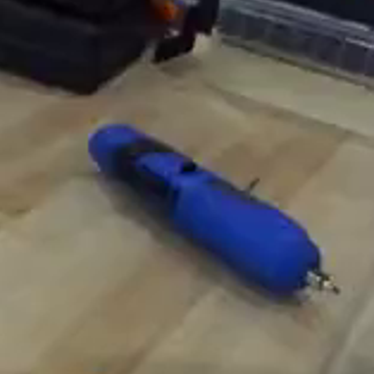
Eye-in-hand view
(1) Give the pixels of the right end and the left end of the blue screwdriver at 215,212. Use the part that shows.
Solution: 333,296 and 96,128
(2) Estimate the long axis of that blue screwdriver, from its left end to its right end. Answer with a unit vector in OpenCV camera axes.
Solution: [0.65, 0.45, -0.61]
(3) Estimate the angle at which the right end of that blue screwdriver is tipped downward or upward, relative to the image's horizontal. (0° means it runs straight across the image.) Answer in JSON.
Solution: {"direction": "down", "degrees": 35}
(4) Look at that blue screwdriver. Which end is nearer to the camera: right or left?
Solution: right
